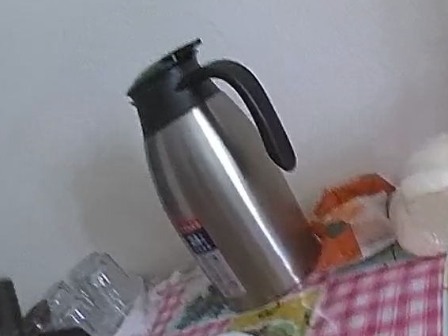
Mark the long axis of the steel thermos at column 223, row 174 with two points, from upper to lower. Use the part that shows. column 171, row 50 and column 285, row 296
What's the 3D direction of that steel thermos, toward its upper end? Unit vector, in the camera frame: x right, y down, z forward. x=-0.45, y=-0.89, z=-0.07
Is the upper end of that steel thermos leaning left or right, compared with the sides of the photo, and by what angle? left by 25 degrees
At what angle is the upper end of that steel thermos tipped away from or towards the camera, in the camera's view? towards by 5 degrees
